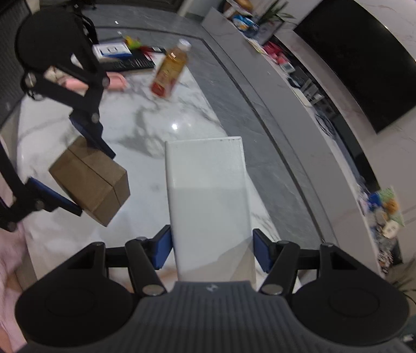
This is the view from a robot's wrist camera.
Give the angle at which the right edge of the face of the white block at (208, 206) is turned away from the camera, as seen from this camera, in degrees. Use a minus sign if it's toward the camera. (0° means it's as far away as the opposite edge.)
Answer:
7
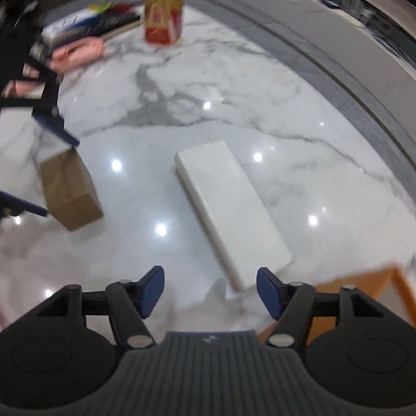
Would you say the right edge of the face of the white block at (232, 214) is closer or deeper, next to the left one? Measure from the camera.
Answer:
Deeper
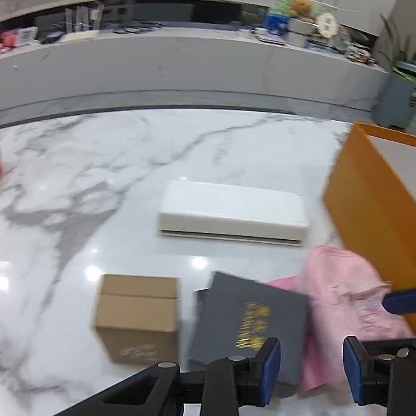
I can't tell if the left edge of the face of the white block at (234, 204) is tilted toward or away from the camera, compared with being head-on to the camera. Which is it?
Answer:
Toward
